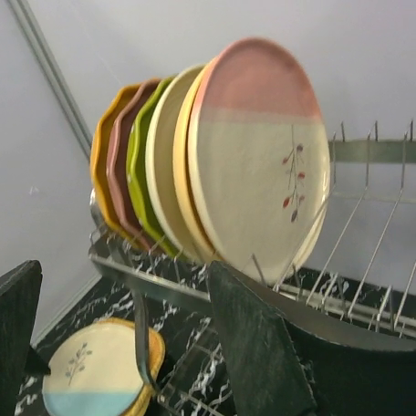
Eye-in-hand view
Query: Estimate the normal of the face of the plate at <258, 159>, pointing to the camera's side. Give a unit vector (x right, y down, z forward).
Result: x=0.77, y=-0.03, z=-0.64
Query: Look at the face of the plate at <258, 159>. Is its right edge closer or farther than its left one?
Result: farther
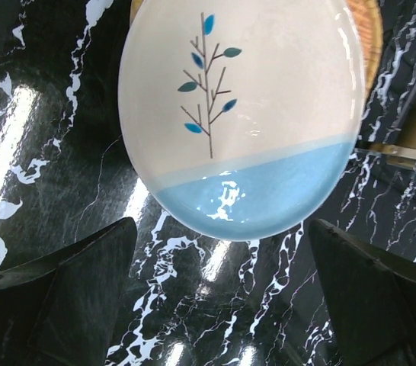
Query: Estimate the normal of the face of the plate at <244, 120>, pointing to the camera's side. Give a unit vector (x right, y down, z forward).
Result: x=0.40, y=0.25, z=-0.88
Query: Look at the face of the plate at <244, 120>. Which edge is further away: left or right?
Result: right
